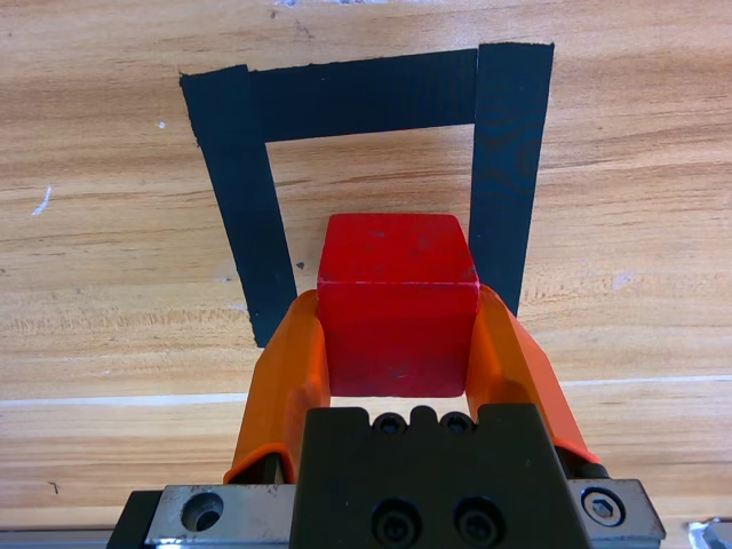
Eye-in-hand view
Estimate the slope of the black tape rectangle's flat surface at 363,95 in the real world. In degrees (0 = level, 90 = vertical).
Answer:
0 degrees
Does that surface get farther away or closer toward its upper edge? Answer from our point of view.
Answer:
closer
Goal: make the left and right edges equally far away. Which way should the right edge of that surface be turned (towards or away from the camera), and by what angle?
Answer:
turn it away from the camera by 2 degrees
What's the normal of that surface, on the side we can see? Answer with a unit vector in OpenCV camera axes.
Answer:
(-0.03, 0.56, -0.83)
